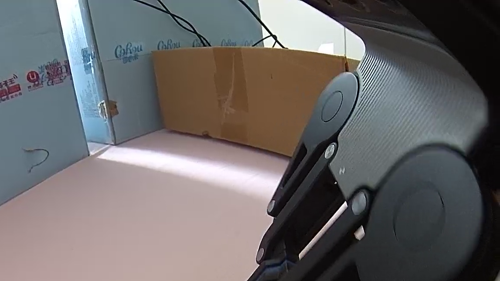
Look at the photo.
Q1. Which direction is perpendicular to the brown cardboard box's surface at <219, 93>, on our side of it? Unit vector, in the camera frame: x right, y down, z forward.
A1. (-0.59, 0.26, -0.76)

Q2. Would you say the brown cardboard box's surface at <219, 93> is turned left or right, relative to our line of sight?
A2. Left

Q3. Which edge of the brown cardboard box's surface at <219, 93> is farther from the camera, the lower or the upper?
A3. Lower

